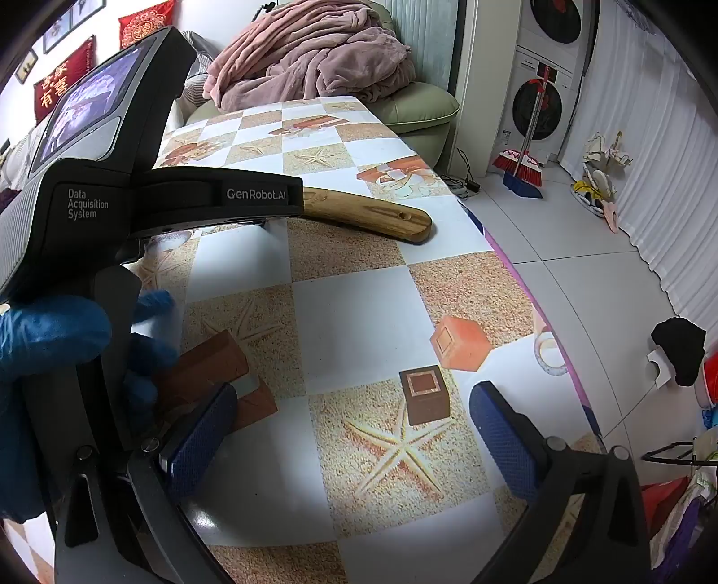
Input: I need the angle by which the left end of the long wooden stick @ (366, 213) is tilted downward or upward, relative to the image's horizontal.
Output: 14 deg upward
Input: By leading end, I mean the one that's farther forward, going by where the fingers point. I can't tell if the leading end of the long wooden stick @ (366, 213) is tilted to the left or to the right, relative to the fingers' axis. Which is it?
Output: to the left
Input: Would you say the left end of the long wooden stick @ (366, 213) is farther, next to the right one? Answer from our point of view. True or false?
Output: true
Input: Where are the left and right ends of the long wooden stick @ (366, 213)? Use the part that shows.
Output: (301, 199) and (430, 231)
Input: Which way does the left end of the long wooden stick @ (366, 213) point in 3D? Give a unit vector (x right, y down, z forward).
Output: (-0.94, -0.30, 0.19)
